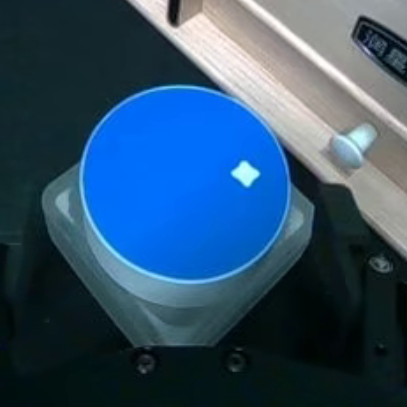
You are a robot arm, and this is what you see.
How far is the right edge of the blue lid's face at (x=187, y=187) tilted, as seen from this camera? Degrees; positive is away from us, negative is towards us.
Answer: 3
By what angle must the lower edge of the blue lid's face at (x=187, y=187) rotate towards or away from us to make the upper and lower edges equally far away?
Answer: Turn it away from us by 25 degrees.
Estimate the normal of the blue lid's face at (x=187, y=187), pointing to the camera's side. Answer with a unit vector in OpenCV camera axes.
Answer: x=0.07, y=-0.40, z=-0.92
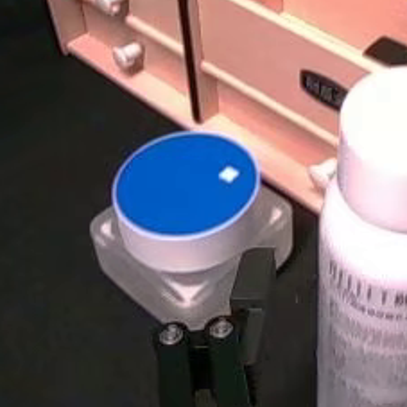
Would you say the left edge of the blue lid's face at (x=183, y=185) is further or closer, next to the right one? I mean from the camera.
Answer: Further.
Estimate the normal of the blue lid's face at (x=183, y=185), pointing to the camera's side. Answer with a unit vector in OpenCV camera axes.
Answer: x=-0.12, y=-0.66, z=-0.74
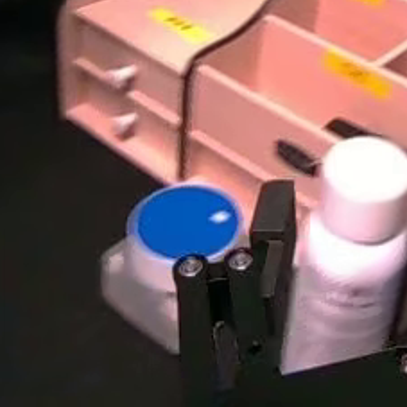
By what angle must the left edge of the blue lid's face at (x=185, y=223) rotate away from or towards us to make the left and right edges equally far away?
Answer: 0 degrees.
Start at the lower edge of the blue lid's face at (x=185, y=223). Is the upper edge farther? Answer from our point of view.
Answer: Yes.
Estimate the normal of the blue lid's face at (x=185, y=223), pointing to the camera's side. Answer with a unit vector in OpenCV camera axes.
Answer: x=0.01, y=-0.74, z=-0.67
